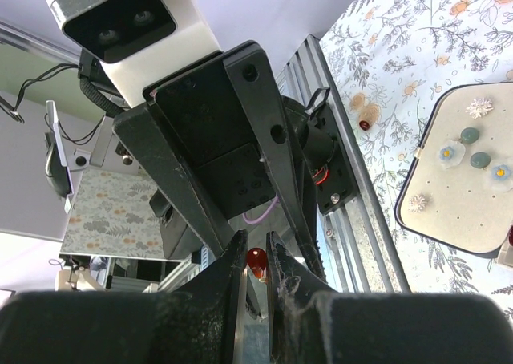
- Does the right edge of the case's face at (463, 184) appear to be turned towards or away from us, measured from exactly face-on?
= towards
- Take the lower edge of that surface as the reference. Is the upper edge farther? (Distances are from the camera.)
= yes
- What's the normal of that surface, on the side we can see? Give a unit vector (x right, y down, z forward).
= x=-0.83, y=-0.29, z=-0.47
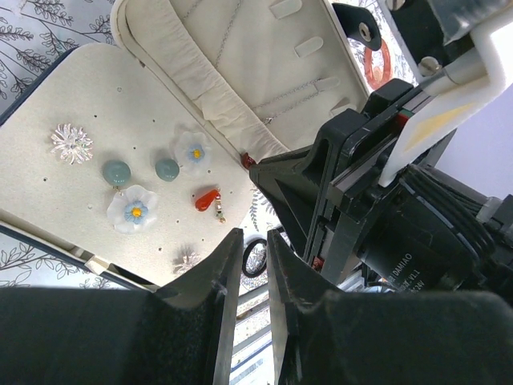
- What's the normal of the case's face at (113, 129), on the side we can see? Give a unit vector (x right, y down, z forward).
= x=0.70, y=0.07, z=-0.71
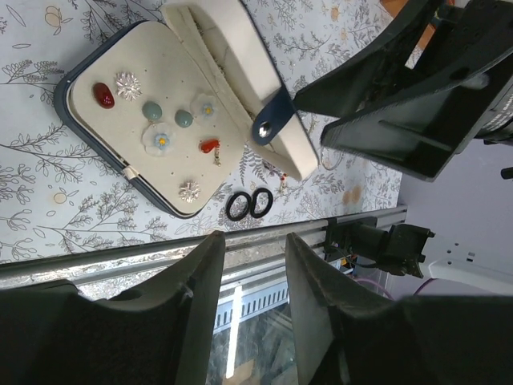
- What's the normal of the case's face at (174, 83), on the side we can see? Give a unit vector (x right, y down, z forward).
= x=0.69, y=0.20, z=-0.70
